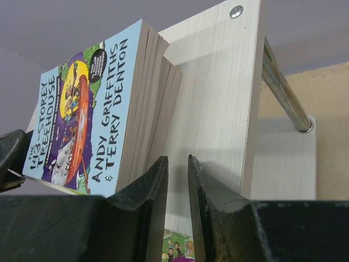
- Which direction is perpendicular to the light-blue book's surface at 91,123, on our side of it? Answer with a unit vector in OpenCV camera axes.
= x=-0.65, y=-0.19, z=-0.73
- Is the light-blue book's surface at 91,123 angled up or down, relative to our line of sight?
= Up.
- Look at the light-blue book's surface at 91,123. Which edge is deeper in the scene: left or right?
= Left.
